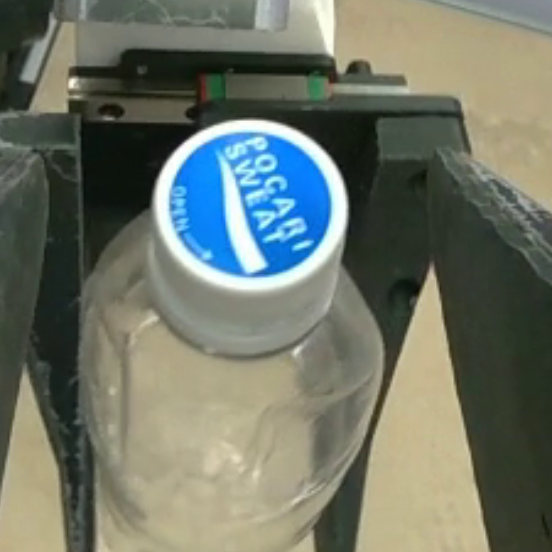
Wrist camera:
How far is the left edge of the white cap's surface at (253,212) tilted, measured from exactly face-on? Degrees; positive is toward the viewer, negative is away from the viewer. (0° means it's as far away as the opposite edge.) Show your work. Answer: Normal (right, down, forward): x=0.00, y=-0.36, z=-0.93
Result: -1
